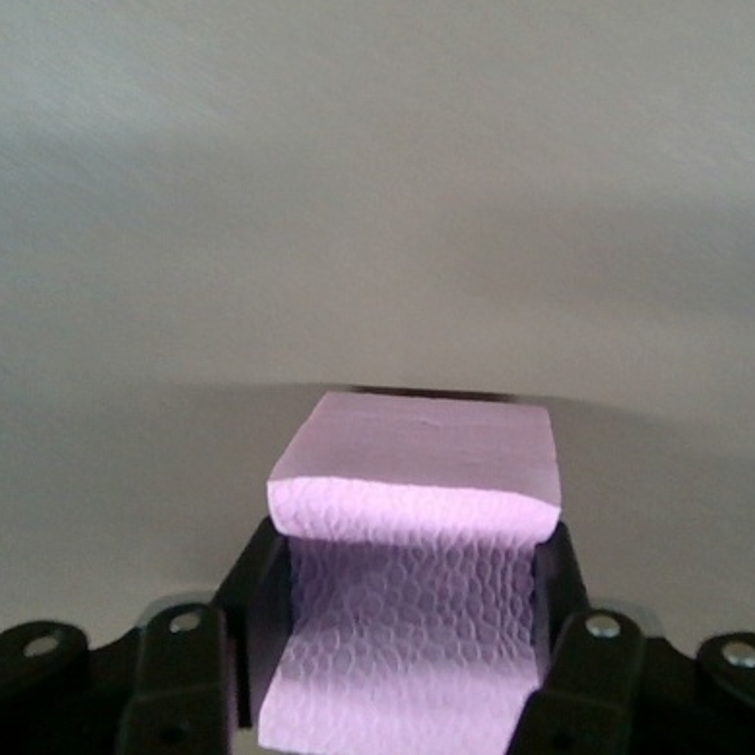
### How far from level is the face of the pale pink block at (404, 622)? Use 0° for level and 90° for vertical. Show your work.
Normal (right, down, forward): [-0.14, 0.21, -0.97]
Up: [-0.09, 0.27, -0.96]
Result: 4 degrees

